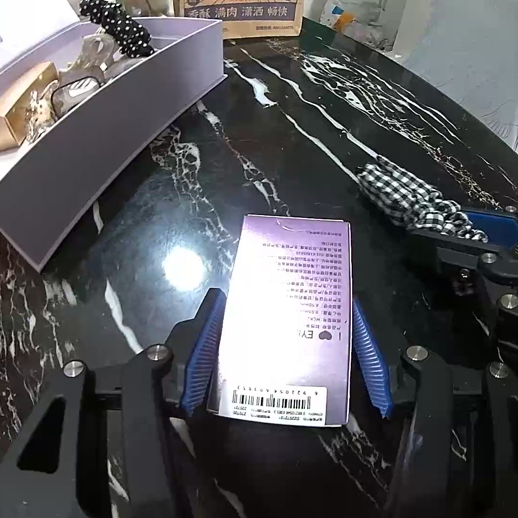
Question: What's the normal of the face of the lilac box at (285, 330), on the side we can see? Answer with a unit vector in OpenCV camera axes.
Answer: x=-0.07, y=-0.45, z=-0.89

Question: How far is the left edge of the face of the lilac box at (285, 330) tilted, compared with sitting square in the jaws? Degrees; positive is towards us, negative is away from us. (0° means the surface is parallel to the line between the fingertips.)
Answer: -1

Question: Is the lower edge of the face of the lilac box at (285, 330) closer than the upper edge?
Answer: Yes.

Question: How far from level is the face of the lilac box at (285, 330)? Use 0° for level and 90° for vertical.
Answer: 5 degrees.

